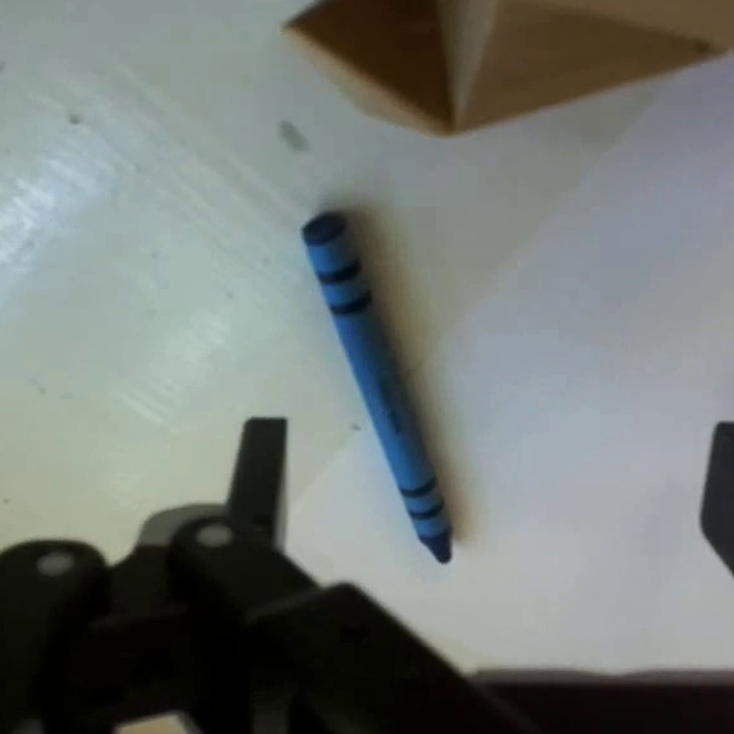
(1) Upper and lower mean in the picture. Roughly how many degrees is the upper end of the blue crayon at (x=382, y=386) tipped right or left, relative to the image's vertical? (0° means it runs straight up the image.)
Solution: 20 degrees left
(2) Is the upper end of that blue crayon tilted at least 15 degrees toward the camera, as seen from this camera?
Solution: Yes
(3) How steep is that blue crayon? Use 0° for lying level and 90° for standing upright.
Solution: 1 degree
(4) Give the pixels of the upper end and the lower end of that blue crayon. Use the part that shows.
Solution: (x=318, y=214) and (x=448, y=562)
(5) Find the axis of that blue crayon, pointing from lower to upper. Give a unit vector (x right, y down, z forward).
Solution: (-0.29, -0.75, -0.59)
